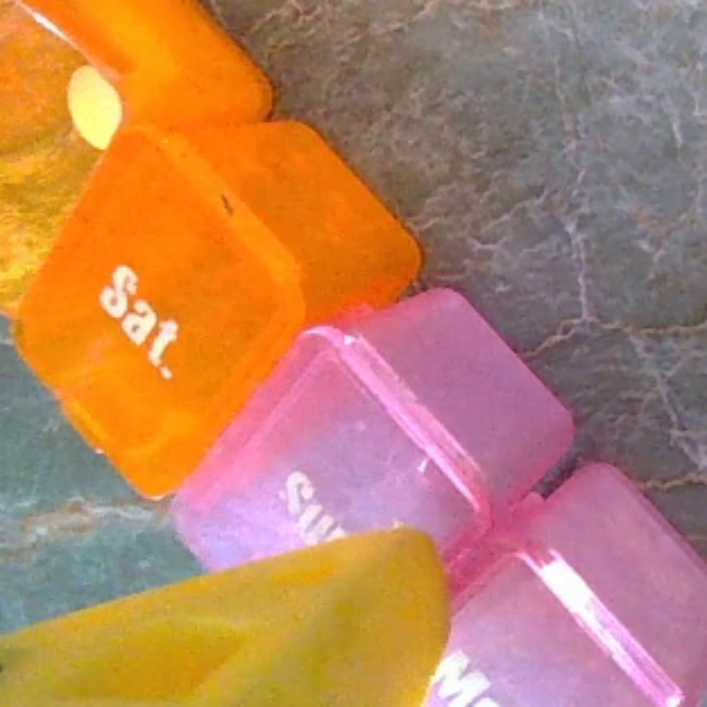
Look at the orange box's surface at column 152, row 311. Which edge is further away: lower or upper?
The lower edge.

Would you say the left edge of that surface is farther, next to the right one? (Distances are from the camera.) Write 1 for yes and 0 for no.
1

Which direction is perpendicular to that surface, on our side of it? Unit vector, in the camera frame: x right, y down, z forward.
(-0.63, 0.27, -0.73)

